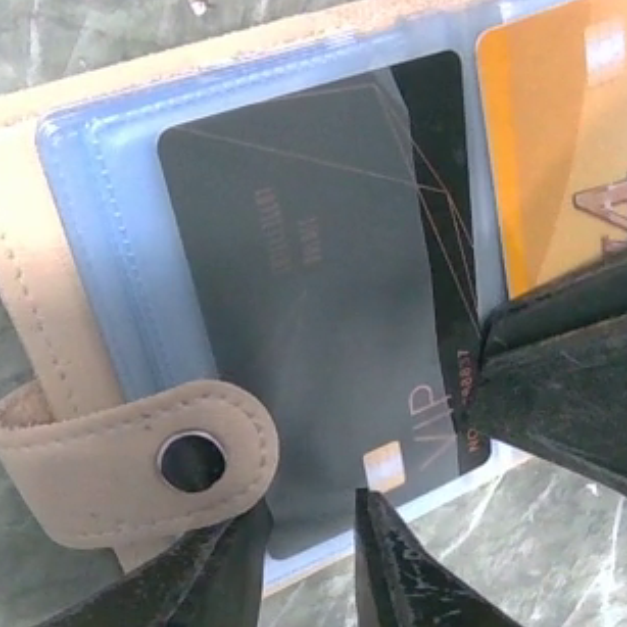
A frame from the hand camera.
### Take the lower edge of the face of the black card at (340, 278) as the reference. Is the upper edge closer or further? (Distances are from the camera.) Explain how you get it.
Normal (right, down, forward): (0.44, 0.28, -0.86)
Result: Closer

